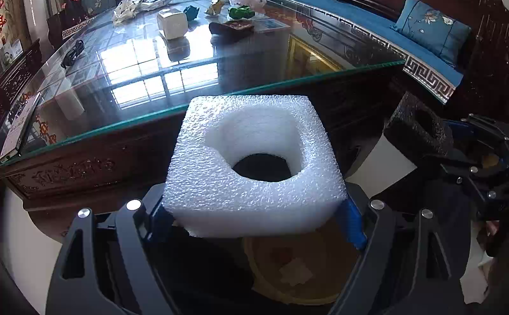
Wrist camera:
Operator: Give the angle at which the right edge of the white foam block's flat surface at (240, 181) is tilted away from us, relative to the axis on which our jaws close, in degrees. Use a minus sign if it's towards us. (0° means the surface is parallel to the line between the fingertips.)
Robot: 1
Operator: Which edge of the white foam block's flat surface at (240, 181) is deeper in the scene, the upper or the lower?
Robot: upper
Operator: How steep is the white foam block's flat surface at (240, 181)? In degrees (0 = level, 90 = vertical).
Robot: 3°
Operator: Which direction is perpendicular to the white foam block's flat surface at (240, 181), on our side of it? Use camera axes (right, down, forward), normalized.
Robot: x=0.03, y=-0.61, z=-0.79
